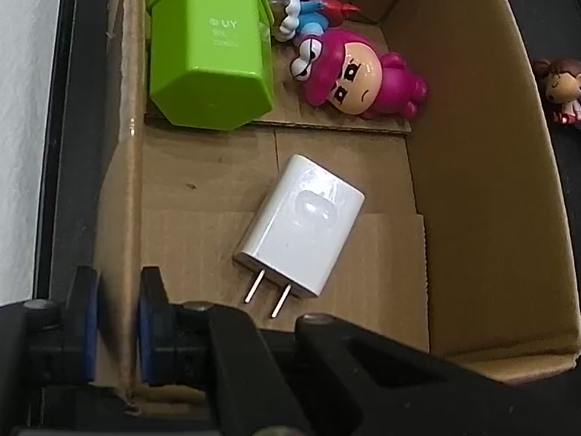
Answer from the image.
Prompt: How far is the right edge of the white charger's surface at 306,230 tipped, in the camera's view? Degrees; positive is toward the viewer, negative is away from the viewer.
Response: -21

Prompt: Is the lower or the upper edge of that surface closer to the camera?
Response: The lower edge.

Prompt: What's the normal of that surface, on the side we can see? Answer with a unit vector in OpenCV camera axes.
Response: (0.33, -0.15, -0.93)

